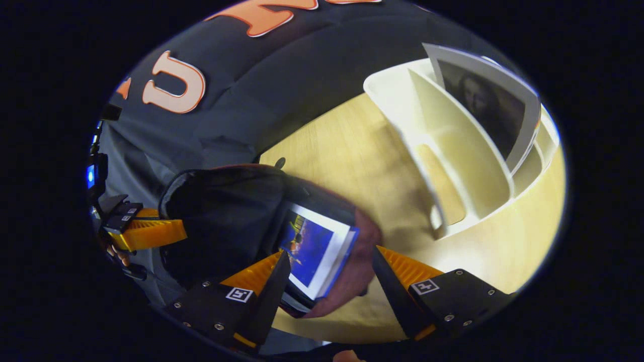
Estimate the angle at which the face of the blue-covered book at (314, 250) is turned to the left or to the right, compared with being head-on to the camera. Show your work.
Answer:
Normal (right, down, forward): [-0.61, -0.34, -0.71]
Result: 40° to the left
